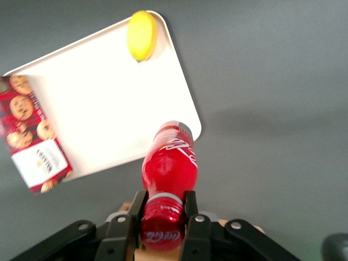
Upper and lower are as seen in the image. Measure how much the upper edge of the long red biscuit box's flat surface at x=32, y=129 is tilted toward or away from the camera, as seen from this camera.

Away by 18°

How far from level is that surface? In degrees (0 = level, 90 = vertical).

81°

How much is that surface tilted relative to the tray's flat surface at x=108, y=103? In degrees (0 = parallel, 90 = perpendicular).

81°

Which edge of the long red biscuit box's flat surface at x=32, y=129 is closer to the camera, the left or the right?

Left

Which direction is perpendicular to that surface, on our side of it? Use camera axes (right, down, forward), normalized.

(0.90, -0.26, -0.35)

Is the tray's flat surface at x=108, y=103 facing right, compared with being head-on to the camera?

Nope

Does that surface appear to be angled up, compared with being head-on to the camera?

Nope

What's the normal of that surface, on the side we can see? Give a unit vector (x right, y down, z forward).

(-0.12, 0.28, -0.95)

